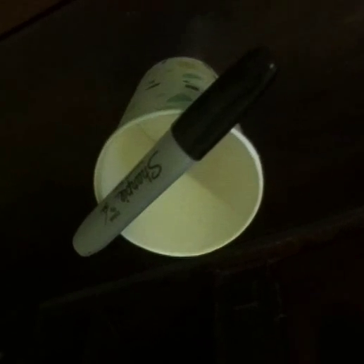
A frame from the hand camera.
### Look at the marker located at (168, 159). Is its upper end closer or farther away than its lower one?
closer

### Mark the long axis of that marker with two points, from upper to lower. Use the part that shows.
(271, 54) and (77, 251)

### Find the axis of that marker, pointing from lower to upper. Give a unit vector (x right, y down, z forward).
x=0.67, y=-0.64, z=-0.38

